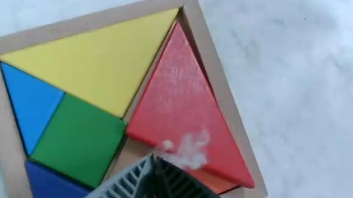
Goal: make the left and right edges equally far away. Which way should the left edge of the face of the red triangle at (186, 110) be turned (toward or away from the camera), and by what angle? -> turn it away from the camera by 12 deg
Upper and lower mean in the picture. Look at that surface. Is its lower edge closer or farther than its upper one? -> closer
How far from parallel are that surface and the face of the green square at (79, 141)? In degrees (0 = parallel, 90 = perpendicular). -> 6 deg
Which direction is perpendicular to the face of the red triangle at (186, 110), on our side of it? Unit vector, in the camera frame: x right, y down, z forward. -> x=0.17, y=-0.29, z=-0.94
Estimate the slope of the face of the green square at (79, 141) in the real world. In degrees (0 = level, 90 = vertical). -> 0 deg
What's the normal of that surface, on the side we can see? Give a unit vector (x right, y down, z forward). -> x=0.13, y=-0.21, z=-0.97
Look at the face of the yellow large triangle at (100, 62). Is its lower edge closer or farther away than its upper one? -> closer
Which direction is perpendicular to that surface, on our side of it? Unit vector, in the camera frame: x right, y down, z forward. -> x=0.13, y=-0.19, z=-0.97
